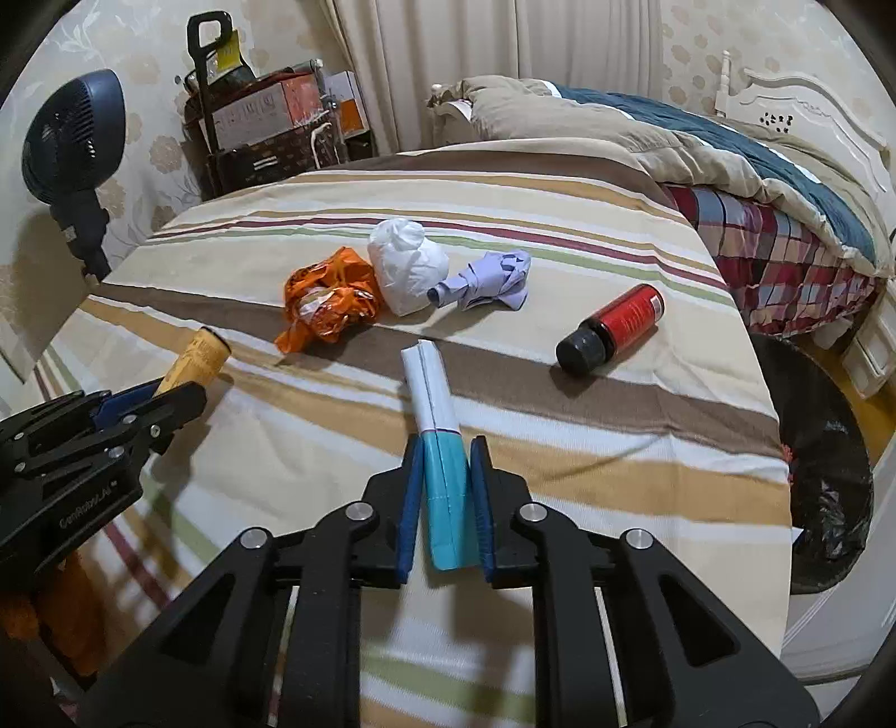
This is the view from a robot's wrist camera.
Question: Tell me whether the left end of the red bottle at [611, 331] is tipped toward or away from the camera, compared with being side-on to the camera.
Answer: Toward.

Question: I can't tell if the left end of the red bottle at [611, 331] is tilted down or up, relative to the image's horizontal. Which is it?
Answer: Down.

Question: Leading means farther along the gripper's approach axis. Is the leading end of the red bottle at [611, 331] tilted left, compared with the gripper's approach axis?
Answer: Nope.

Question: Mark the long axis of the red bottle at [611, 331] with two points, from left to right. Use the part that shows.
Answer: [561, 369] and [660, 292]

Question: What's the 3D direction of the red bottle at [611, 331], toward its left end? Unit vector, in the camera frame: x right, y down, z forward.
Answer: x=-0.83, y=0.50, z=-0.23

